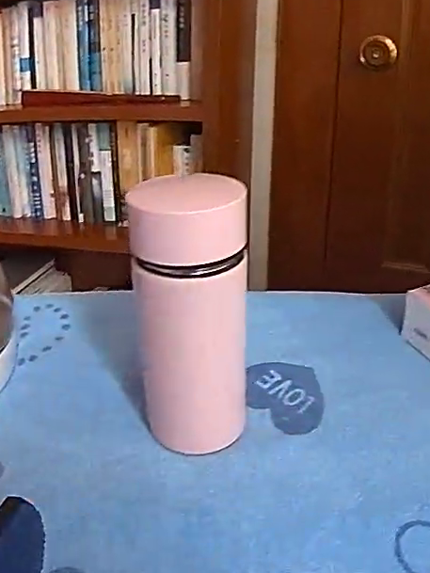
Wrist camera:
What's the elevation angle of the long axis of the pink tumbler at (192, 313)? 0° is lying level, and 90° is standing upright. 89°
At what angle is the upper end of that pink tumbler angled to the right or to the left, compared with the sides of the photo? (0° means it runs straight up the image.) left by 2°
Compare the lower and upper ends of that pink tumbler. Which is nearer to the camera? upper
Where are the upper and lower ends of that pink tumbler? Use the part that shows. (188, 174) and (199, 453)
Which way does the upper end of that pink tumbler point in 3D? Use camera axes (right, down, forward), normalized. x=-0.01, y=-0.88, z=-0.48
